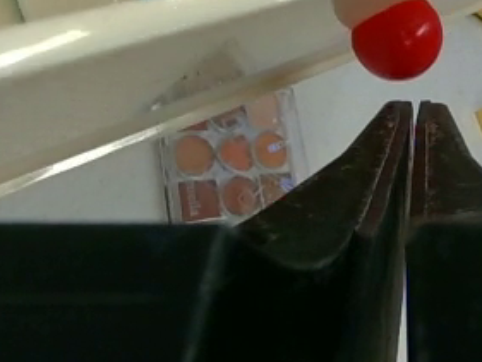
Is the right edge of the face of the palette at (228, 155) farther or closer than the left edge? farther
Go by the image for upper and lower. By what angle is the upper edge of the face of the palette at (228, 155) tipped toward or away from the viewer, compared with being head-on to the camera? away from the viewer by 17°
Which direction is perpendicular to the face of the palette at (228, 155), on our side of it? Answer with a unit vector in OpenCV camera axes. x=0.45, y=-0.24, z=-0.86
